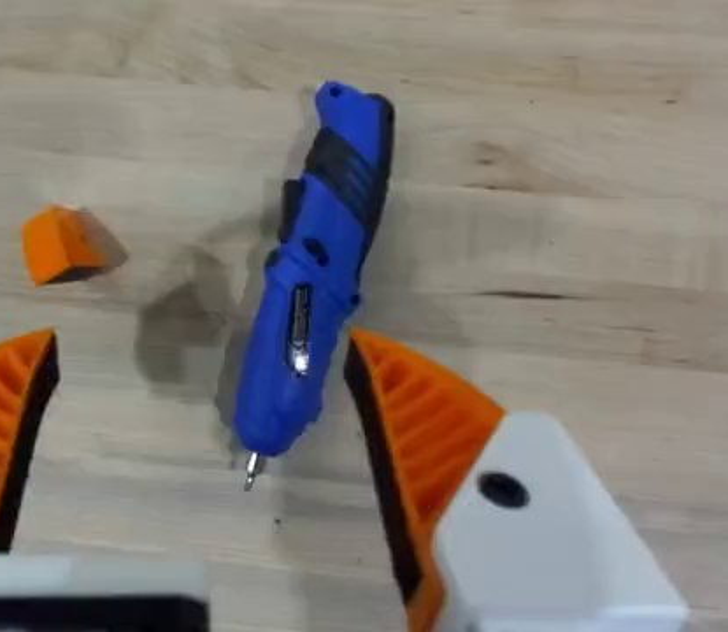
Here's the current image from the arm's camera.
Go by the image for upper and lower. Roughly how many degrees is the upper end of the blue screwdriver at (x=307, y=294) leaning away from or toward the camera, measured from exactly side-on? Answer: 2° away from the camera
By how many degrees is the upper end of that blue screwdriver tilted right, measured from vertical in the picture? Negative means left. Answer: 17
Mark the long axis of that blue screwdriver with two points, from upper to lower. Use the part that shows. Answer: (x=368, y=89) and (x=249, y=490)
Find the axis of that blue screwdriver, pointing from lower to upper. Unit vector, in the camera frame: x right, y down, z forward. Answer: x=0.28, y=-0.96, z=0.02
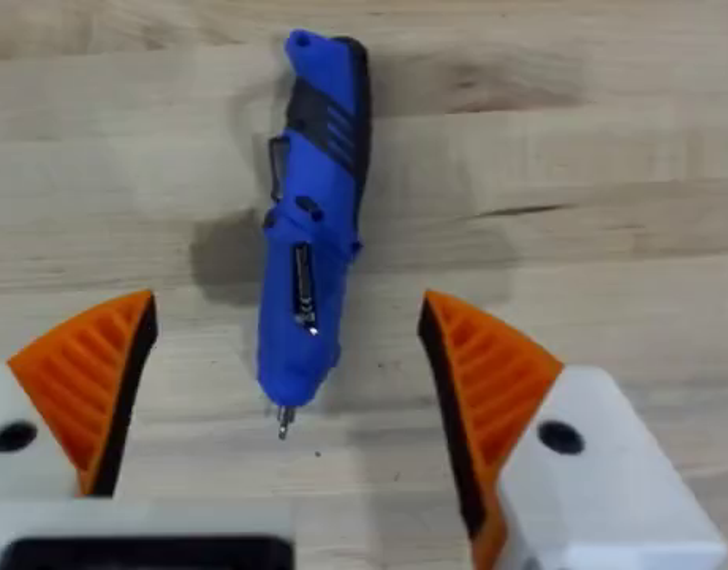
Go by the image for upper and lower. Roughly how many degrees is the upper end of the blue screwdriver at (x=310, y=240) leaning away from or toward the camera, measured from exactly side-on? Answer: 5° toward the camera
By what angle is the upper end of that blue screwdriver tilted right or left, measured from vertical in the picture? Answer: 7° right
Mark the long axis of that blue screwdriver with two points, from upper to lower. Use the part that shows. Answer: (x=336, y=33) and (x=285, y=438)
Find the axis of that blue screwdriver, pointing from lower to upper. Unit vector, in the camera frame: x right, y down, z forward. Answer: x=0.14, y=-0.98, z=-0.14
